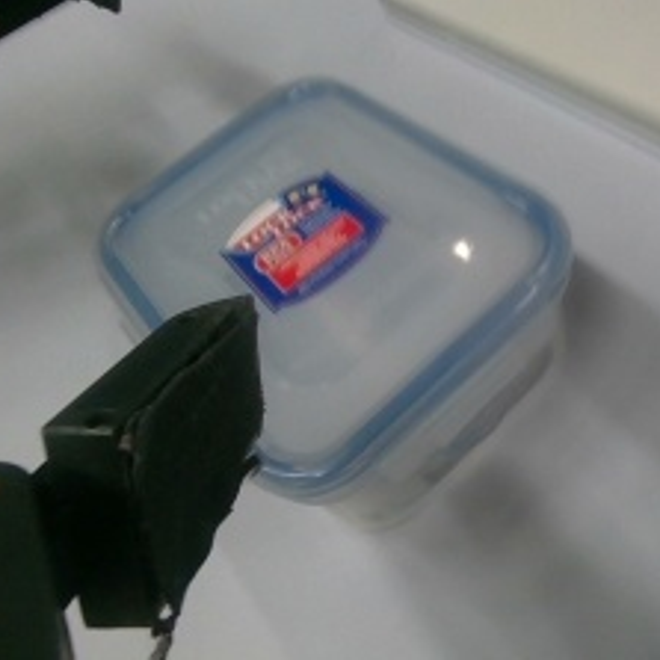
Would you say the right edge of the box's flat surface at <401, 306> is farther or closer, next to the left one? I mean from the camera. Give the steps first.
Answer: Normal (right, down, forward): [-0.37, -0.52, -0.77]
Result: Closer.
